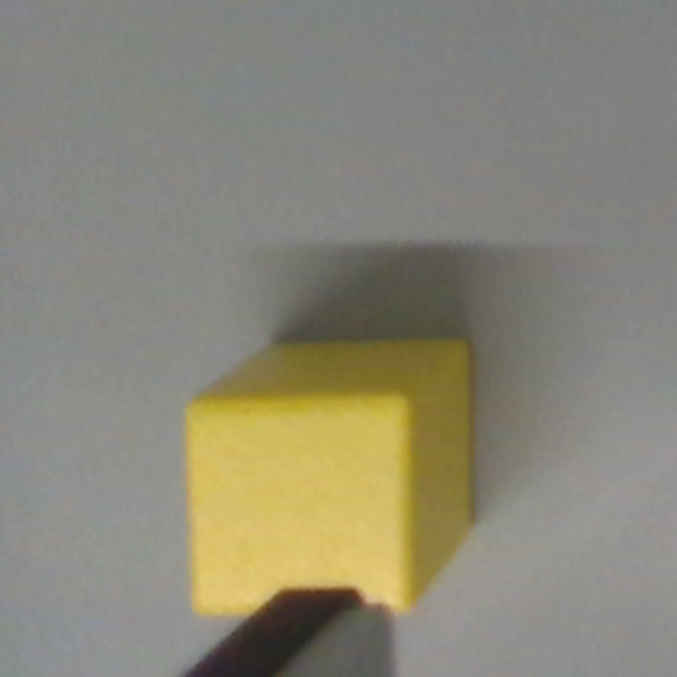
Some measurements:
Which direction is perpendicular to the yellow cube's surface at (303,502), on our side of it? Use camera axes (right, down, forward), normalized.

(-0.30, 0.22, -0.93)

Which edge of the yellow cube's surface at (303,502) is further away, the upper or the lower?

Lower.

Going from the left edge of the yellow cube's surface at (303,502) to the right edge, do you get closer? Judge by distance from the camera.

Yep.

